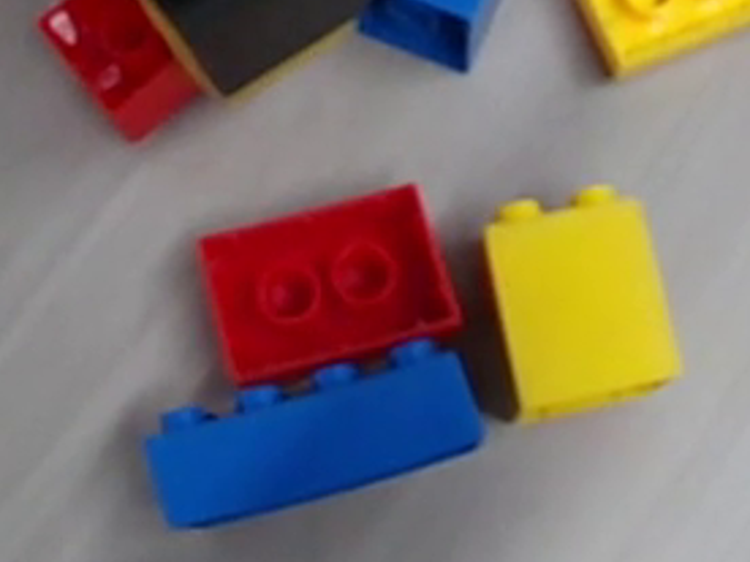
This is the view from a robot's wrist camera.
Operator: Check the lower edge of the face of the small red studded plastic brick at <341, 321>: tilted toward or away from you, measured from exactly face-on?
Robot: toward me
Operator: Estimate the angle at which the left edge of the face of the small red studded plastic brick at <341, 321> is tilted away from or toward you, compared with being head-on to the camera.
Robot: 5° away from me
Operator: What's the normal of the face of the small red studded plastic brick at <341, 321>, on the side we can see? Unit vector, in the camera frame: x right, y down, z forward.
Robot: (-0.05, -0.28, -0.96)
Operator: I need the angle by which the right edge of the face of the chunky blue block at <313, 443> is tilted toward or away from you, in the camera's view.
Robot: 5° toward me
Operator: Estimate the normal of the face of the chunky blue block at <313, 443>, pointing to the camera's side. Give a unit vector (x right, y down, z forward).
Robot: (-0.04, -0.16, -0.99)
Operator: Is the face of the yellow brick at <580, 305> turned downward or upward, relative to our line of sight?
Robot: upward
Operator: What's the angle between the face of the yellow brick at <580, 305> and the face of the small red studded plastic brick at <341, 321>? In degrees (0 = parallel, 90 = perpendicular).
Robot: 4°
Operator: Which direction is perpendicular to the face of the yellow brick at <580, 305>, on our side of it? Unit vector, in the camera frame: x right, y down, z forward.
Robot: (-0.06, -0.21, -0.98)
